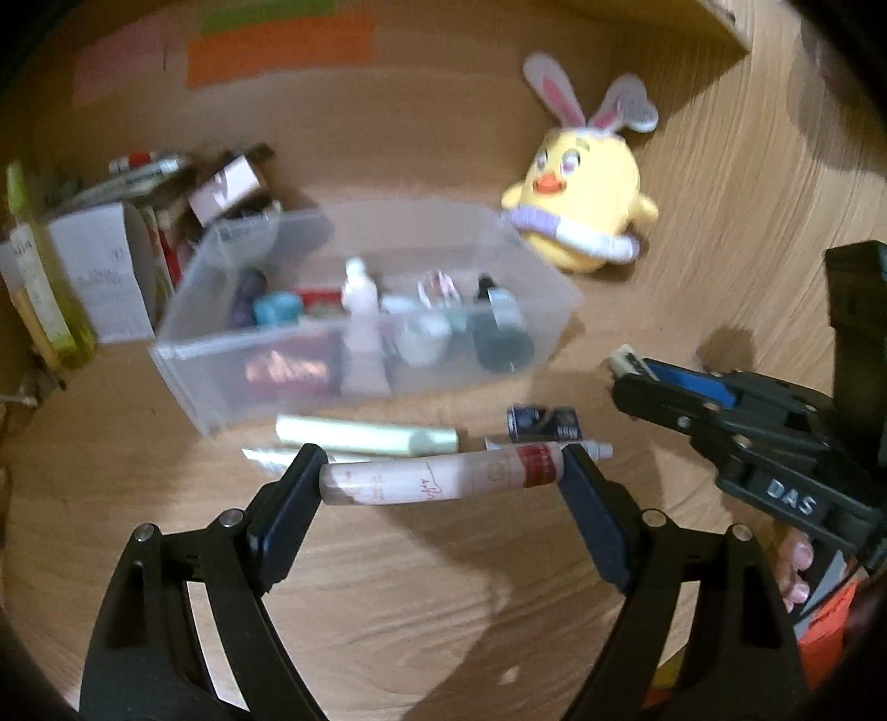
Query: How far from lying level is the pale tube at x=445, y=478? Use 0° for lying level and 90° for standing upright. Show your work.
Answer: Ends: right x=570, y=456; left x=320, y=488
Axis, left to right (right, down, forward): [0.99, -0.10, 0.09]
Up: [0.12, -0.70, -0.70]
Result: 7 degrees
